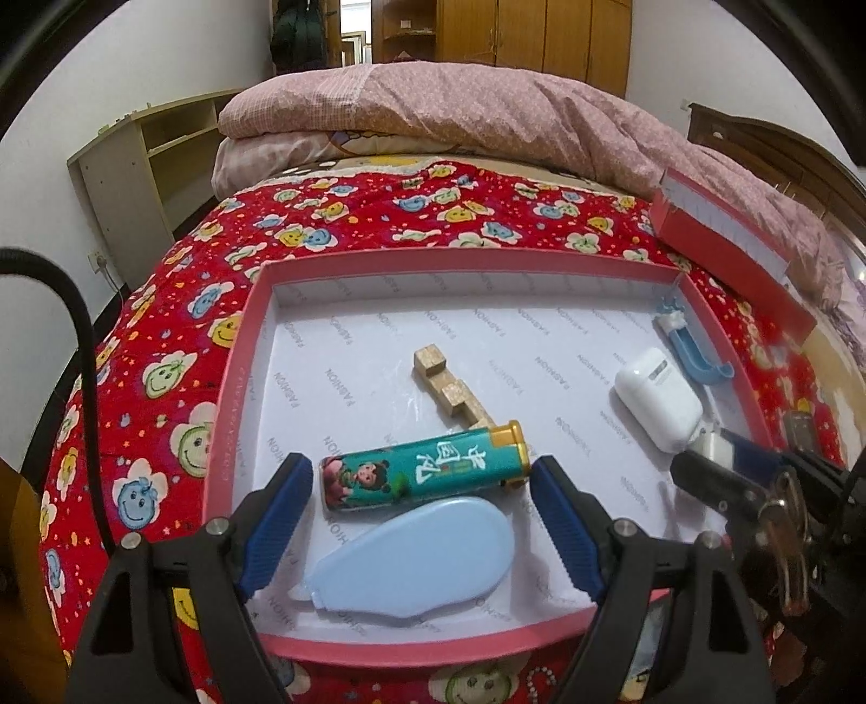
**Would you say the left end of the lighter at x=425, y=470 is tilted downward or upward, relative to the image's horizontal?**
down

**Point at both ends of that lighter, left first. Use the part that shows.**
x=321, y=487 and x=527, y=447

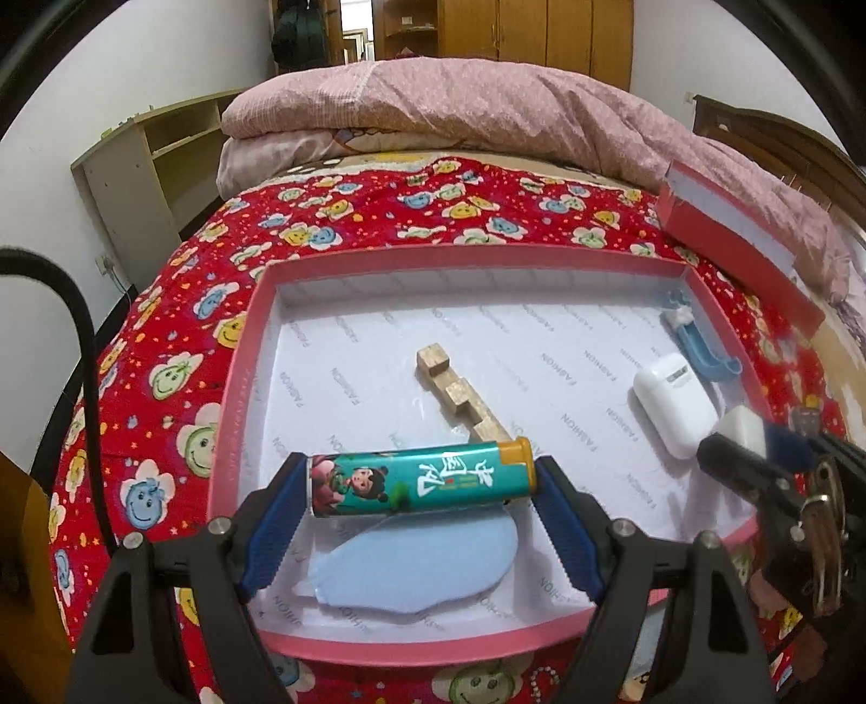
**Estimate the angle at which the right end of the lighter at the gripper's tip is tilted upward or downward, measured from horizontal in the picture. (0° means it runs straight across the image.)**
up by 6 degrees

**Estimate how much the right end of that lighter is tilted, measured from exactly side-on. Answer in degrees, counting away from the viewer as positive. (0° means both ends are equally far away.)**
2

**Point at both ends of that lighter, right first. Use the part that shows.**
x=534, y=466 and x=308, y=488

